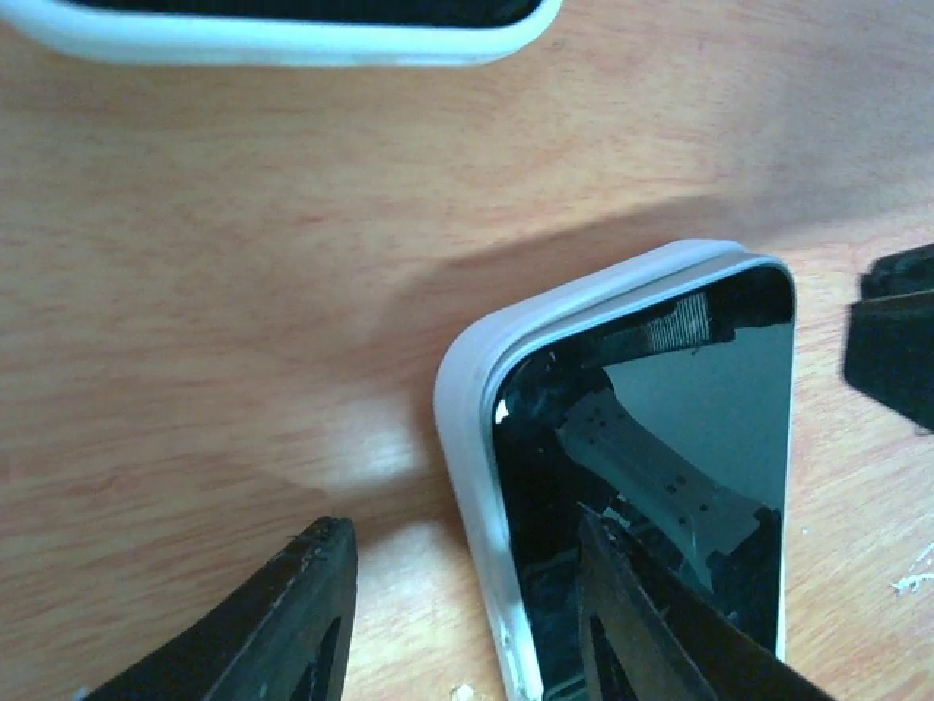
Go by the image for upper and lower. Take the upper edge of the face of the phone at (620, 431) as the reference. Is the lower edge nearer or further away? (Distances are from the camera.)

further away

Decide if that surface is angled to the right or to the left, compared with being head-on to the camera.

right

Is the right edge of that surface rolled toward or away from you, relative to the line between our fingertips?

away

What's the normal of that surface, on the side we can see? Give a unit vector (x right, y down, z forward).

(0.46, 0.21, -0.86)

